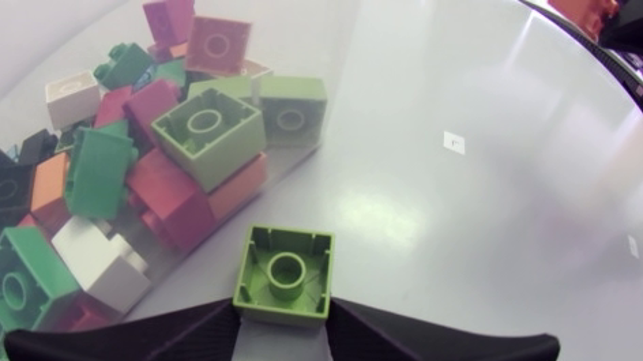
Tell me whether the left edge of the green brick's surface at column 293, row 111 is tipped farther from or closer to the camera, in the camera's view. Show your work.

Normal (right, down, forward): x=0.70, y=0.64, z=-0.32
Result: closer to the camera

